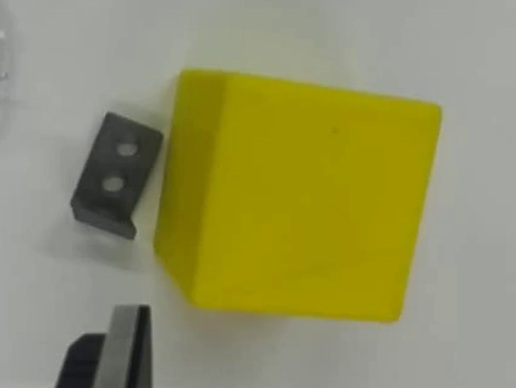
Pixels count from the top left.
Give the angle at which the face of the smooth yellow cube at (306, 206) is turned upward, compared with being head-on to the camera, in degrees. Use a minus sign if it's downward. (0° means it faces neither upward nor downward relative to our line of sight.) -11
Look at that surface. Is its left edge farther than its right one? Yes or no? No.
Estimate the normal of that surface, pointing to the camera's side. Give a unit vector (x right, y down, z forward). (0.28, 0.16, -0.94)
